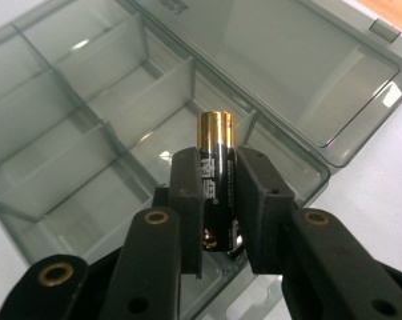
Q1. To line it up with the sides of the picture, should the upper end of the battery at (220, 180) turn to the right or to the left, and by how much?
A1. Turn it 1 deg right.

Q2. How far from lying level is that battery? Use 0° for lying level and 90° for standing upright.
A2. 18 deg.

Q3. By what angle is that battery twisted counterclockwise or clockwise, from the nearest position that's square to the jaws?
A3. 2 deg CCW.

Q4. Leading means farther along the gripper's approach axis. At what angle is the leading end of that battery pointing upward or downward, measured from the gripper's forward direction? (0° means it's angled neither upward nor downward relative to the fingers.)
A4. 69 deg up.

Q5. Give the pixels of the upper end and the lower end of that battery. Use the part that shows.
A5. (218, 111) and (221, 251)

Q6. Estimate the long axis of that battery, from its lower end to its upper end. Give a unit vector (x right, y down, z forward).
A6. [-0.02, -1.00, 0.06]

